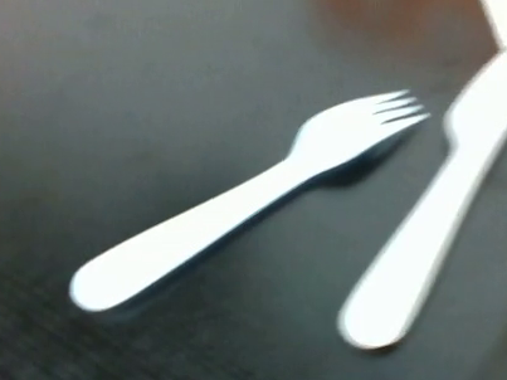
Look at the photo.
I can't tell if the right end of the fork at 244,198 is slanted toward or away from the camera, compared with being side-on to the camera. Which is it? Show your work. Ends: right 414,89; left 76,306
Axis, left to right (right, down, forward): [0.83, -0.53, 0.19]
Result: Away from the camera
